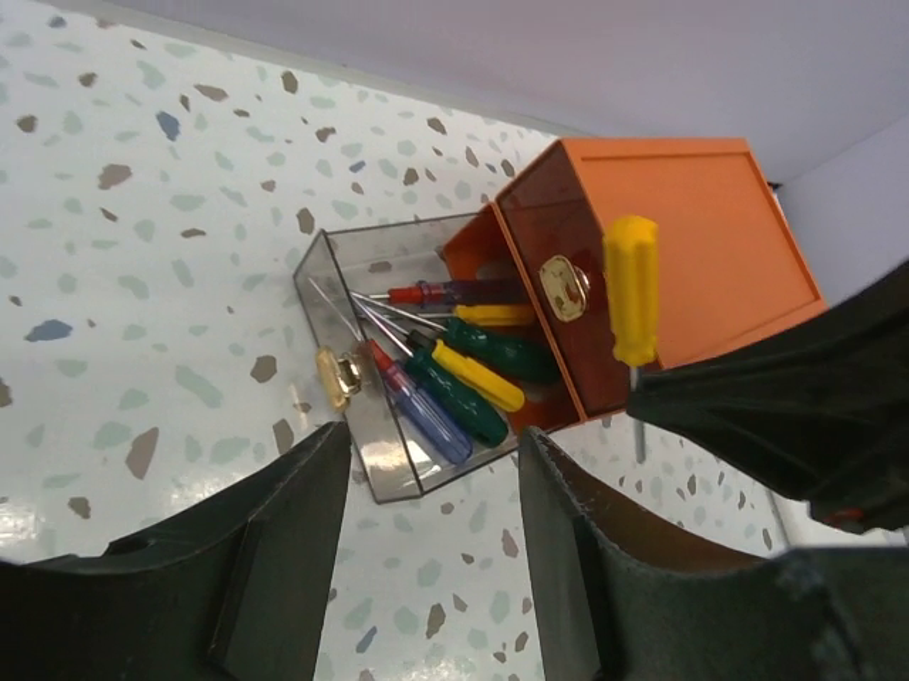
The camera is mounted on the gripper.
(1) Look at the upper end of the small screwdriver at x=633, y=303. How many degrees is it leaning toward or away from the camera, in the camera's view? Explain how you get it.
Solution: Ends: upper x=627, y=216; lower x=638, y=389
Axis, lower to upper (right, down, forward): (-0.29, -0.61, -0.74)
Result: 50° toward
